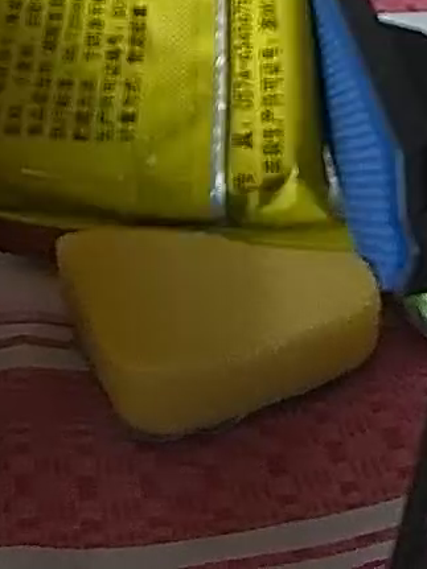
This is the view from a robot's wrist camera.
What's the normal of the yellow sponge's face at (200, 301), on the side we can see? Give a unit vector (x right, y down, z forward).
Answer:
[0.03, -0.62, -0.78]
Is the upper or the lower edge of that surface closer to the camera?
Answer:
The lower edge
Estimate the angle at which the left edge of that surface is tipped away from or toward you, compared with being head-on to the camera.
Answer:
2 deg toward me
